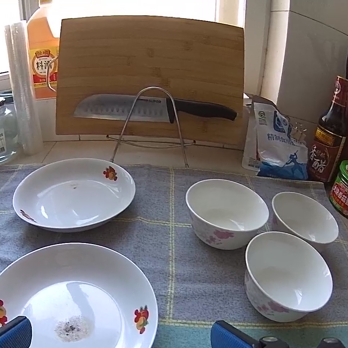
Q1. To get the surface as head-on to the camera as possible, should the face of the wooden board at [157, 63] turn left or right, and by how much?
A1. Turn it 1 degree left

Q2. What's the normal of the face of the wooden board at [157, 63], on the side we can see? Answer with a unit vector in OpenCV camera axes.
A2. (0.07, 0.12, -0.99)

